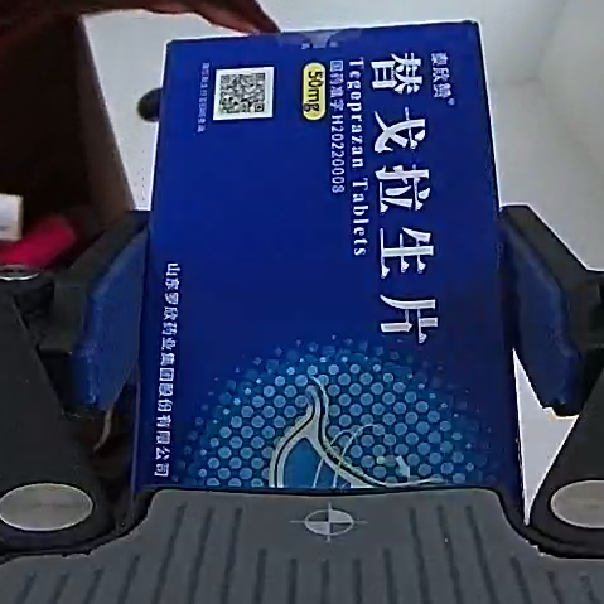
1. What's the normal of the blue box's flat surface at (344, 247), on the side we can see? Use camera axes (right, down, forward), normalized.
[-0.09, -0.28, -0.95]
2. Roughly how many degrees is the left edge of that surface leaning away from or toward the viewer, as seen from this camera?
away by 3 degrees
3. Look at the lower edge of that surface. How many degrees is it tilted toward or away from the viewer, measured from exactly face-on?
toward by 20 degrees
